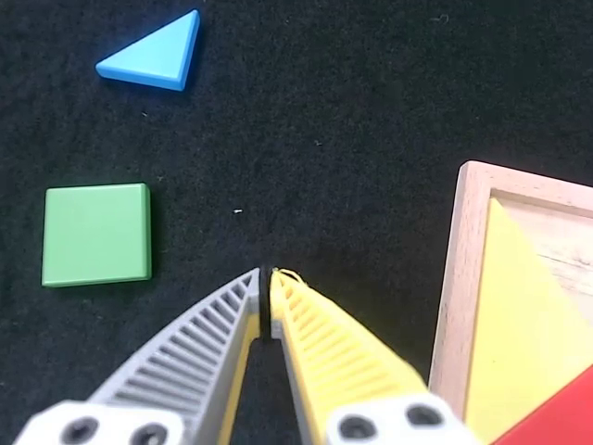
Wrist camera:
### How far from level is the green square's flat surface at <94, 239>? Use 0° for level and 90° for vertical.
0°

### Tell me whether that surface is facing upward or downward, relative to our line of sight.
Up

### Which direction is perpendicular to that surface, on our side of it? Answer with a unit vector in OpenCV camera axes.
(0.08, -0.22, -0.97)

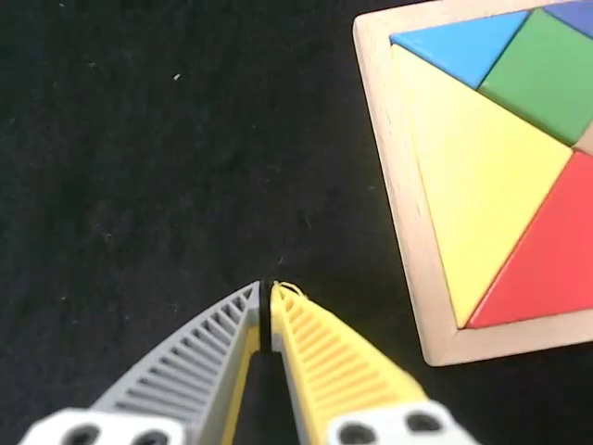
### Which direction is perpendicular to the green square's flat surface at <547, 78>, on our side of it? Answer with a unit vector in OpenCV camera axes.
(-0.05, -0.16, -0.99)

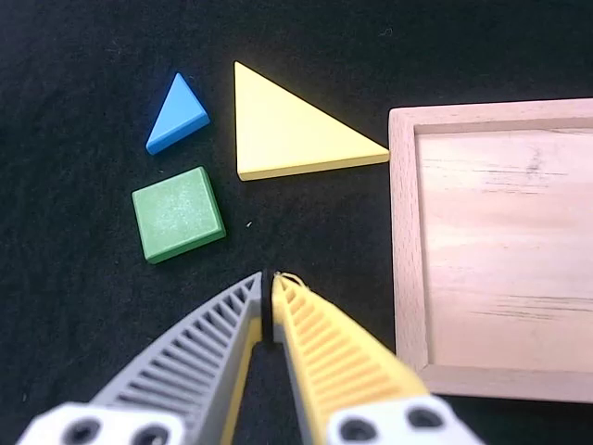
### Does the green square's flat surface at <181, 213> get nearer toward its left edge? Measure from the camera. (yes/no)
No

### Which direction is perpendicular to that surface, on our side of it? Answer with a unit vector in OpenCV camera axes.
(-0.11, -0.40, -0.91)

